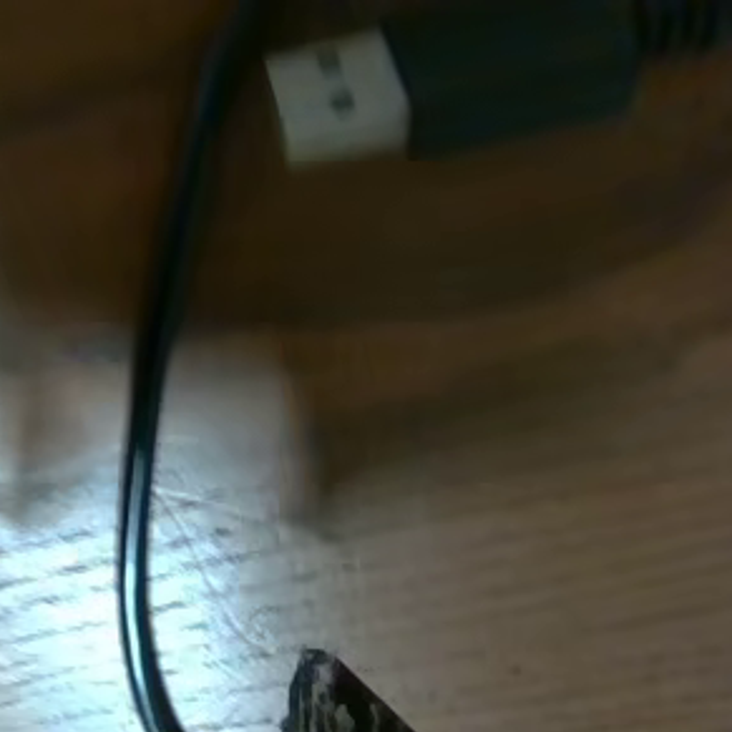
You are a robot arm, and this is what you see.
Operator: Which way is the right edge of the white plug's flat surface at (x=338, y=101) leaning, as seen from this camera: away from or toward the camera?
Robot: away
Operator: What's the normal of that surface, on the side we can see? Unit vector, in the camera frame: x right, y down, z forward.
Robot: [0.20, 0.32, -0.93]
